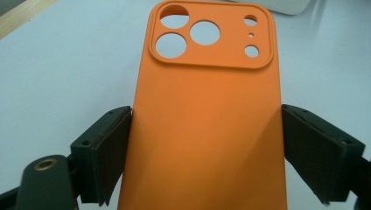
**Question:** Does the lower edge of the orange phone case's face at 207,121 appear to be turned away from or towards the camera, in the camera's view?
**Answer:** towards

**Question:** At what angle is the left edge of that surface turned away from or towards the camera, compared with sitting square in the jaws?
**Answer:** away by 1 degree

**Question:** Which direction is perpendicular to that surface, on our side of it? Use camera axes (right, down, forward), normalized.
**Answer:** [-0.02, -0.28, -0.96]

